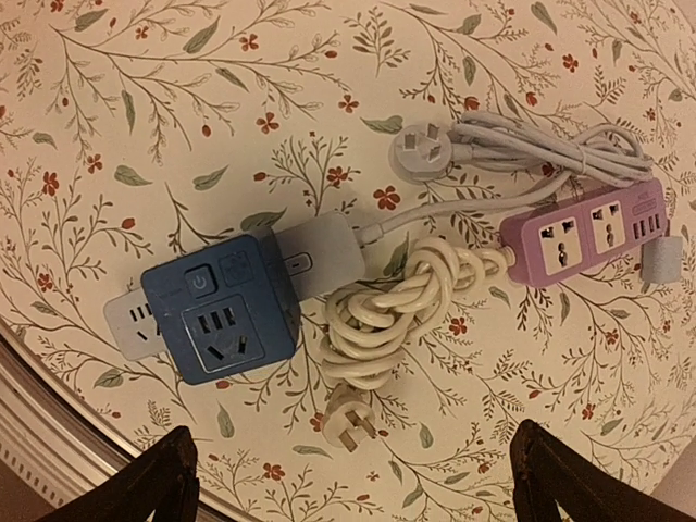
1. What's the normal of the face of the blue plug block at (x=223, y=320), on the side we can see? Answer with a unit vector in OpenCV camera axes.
[0.09, 0.15, -0.98]
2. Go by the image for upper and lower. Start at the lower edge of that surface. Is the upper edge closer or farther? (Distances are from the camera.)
closer
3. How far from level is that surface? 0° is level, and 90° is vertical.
1 deg
